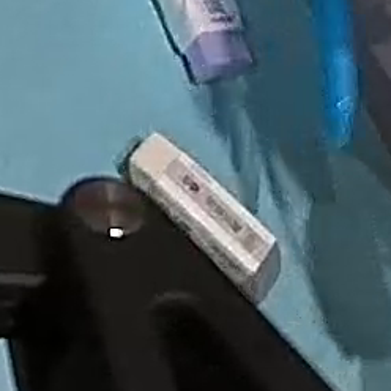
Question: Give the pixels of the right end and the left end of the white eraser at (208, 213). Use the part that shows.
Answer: (279, 281) and (135, 143)

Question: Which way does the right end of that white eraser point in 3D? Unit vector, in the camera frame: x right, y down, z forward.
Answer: x=0.73, y=0.68, z=0.07

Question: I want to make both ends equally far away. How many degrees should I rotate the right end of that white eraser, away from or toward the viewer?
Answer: turn it 5° toward the viewer

